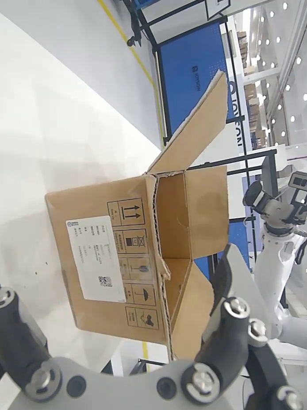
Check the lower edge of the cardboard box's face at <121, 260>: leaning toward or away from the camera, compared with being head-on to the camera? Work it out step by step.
Normal (right, down, forward): x=-0.30, y=0.13, z=-0.95
Result: away
